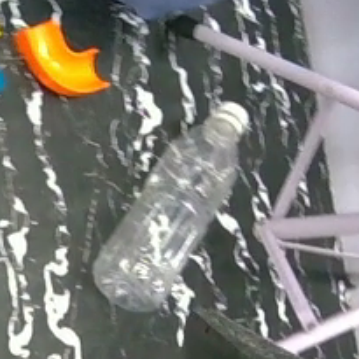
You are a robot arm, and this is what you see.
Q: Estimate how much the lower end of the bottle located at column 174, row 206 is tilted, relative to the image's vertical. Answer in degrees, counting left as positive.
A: 31
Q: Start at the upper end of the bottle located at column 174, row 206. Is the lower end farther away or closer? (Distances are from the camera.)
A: closer
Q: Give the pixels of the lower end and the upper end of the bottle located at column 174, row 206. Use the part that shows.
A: column 115, row 305 and column 235, row 103
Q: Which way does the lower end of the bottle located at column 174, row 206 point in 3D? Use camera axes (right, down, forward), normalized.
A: [-0.40, 0.69, -0.61]
